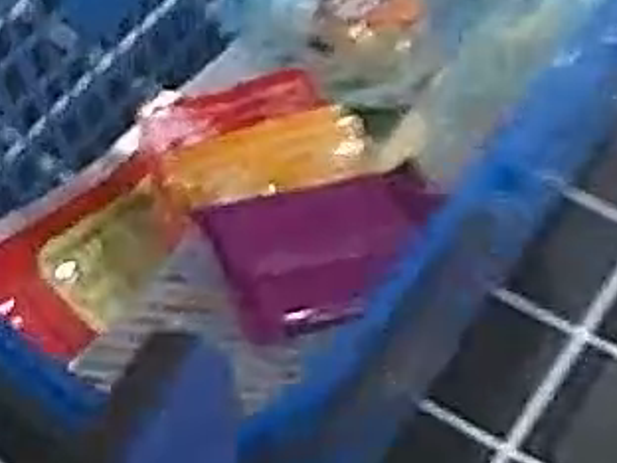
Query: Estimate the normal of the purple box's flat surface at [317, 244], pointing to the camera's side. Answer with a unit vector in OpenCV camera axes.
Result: (-0.03, -0.57, -0.82)
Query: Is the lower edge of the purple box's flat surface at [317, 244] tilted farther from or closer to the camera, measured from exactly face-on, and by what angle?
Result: 34 degrees closer
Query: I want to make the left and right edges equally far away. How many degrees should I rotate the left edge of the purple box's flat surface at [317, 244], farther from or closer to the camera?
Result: turn it 2 degrees closer to the camera
